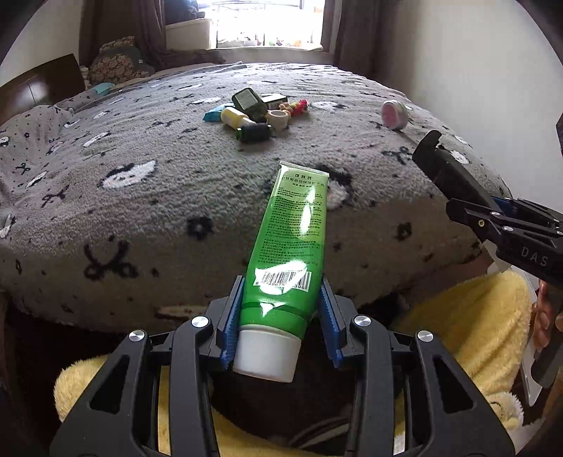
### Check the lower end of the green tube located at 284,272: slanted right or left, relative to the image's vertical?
Left

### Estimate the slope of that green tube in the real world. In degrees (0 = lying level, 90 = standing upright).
4 degrees

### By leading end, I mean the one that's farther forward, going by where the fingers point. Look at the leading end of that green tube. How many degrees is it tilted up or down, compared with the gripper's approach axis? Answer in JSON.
{"direction": "up", "degrees": 29}

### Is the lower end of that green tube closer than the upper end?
Yes

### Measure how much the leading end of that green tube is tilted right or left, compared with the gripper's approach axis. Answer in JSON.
{"direction": "right", "degrees": 11}

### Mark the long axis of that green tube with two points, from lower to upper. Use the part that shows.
263,379 and 304,164

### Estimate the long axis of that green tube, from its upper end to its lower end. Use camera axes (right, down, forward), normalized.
(-0.16, 0.70, -0.70)

